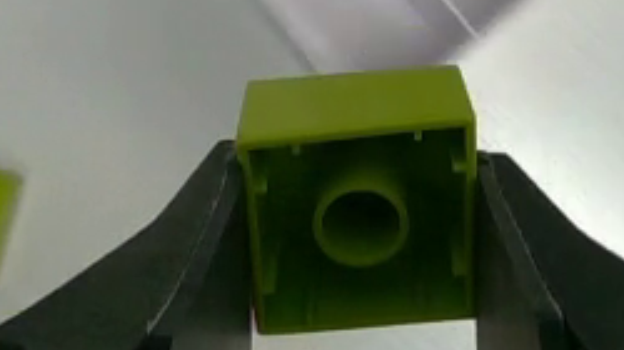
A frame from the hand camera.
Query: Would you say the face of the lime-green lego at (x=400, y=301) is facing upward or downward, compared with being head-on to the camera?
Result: downward
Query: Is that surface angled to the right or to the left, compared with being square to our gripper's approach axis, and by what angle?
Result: to the right by 4°
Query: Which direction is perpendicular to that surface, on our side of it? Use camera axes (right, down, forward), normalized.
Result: x=-0.01, y=0.38, z=-0.93
